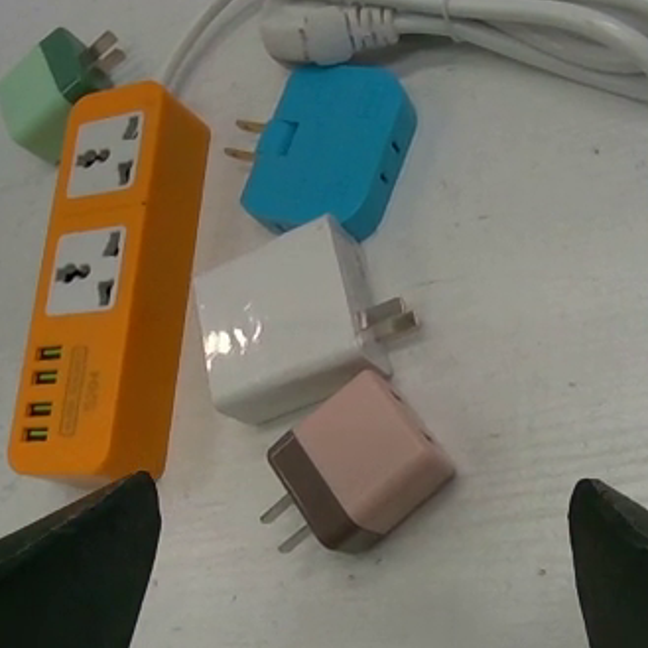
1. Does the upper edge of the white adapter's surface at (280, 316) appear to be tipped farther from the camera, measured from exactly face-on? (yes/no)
yes
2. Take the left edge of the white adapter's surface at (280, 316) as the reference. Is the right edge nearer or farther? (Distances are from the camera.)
nearer
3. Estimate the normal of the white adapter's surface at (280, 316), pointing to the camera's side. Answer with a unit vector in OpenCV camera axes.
[-0.42, -0.34, -0.84]
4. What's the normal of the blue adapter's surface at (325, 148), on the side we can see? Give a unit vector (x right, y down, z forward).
[-0.47, -0.33, -0.82]
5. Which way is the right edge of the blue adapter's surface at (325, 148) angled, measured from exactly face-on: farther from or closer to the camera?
closer
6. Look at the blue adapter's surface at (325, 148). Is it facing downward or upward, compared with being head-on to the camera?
up
